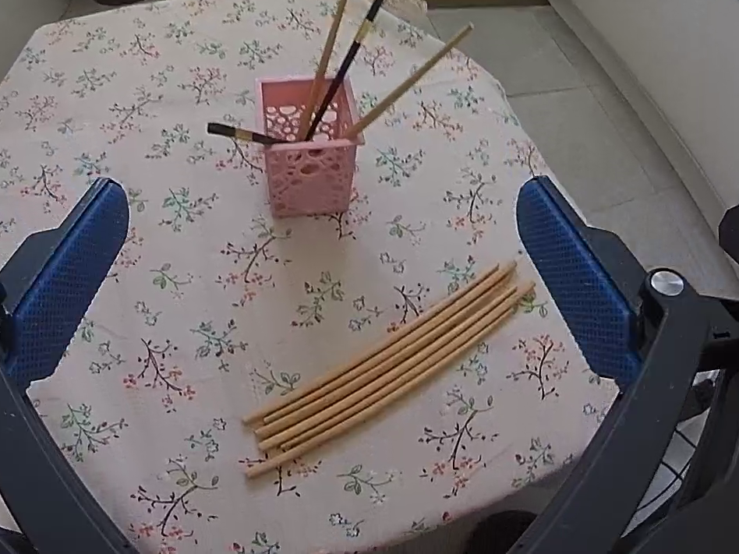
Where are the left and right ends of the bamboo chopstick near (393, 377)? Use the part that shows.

(259, 448) and (516, 287)

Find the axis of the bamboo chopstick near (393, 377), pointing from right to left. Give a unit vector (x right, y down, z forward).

x=-0.81, y=0.48, z=-0.33

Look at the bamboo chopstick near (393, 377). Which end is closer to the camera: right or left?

the left end

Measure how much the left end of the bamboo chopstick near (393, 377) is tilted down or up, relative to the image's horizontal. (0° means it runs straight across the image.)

32° down

